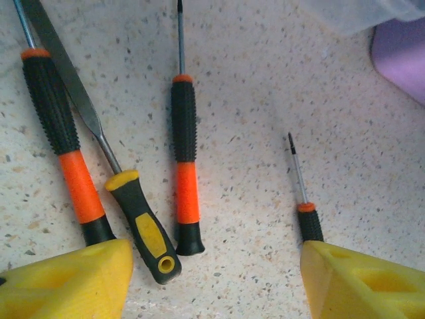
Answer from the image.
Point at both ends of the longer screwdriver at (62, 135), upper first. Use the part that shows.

(13, 0) and (101, 244)

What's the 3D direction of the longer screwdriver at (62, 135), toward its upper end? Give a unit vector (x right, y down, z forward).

(-0.29, -0.95, -0.10)

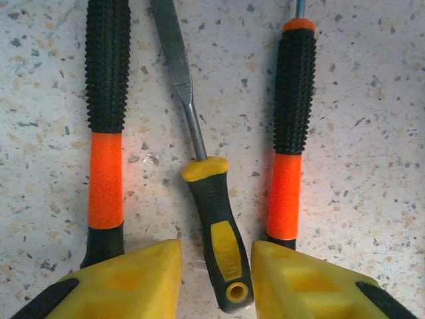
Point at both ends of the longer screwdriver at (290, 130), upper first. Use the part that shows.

(301, 0) and (280, 246)

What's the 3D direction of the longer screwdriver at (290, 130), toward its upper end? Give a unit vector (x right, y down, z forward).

(0.04, -0.98, -0.17)

